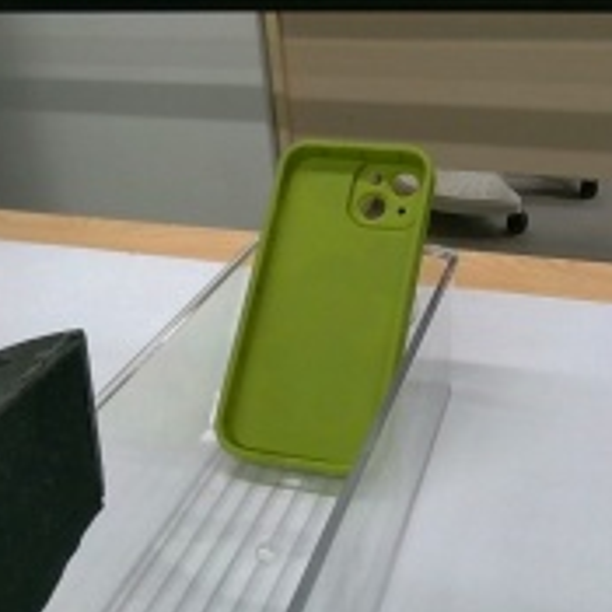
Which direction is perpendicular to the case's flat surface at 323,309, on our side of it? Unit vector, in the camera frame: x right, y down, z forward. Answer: x=-0.26, y=-0.33, z=-0.91
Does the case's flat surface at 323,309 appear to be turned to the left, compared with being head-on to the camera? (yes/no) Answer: Yes
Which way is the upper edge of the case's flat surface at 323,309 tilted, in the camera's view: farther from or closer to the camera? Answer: Farther
